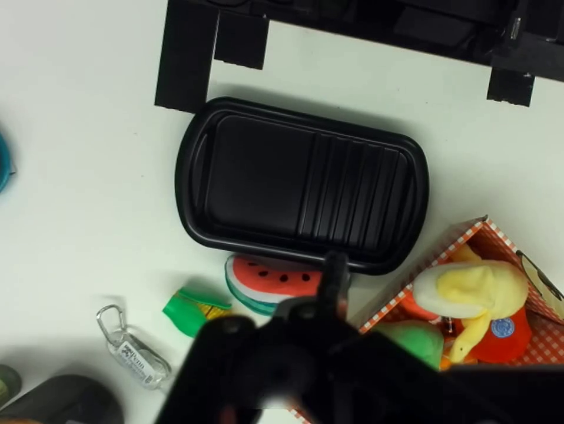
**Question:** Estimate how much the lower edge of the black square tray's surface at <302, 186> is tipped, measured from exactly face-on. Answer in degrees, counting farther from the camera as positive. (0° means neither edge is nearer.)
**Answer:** 7

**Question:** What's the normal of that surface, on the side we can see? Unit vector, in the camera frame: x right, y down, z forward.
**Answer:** (-0.15, 0.17, -0.97)

